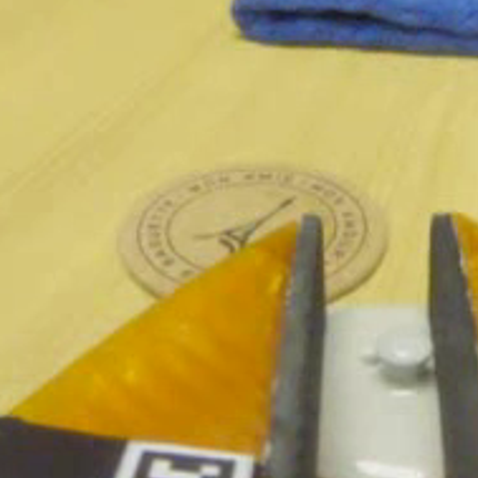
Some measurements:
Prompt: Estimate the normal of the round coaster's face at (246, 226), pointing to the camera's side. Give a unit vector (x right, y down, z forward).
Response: [-0.13, -0.76, -0.64]

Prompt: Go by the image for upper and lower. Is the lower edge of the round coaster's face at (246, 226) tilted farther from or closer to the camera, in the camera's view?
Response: closer

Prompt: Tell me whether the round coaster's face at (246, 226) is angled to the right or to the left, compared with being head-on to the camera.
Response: left

